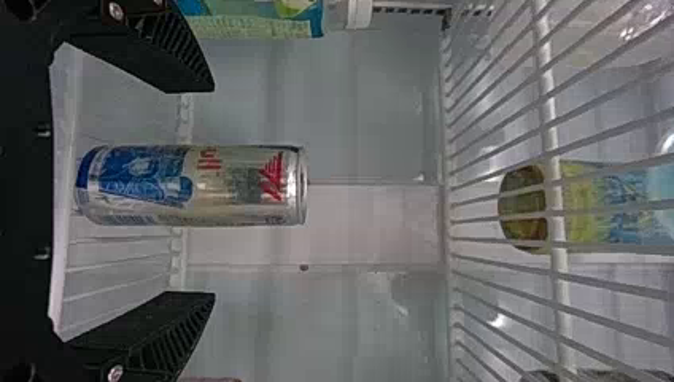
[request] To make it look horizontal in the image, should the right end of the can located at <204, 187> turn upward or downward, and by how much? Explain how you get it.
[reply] Ends: right <307, 187>; left <75, 187>
Result: 0 deg.
